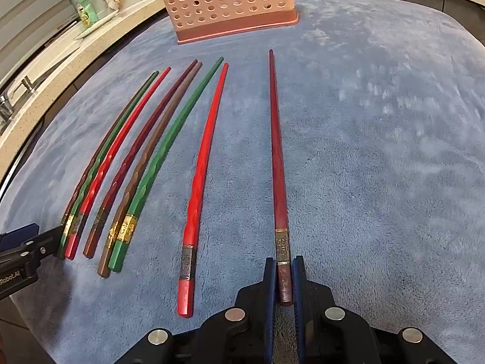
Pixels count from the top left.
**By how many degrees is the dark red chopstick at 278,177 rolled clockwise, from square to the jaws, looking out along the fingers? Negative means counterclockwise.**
-5

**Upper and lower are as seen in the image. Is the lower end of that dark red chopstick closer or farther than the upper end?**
Closer

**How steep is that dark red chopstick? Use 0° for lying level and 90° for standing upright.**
0°

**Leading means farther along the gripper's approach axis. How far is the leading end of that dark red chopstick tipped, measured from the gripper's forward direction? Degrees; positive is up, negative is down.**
46

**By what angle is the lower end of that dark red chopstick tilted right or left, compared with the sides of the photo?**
Right by 3°

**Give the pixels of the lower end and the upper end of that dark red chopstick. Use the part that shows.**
286,305 and 271,49

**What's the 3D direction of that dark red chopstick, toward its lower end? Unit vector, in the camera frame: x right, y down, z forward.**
[-0.03, 0.82, -0.57]

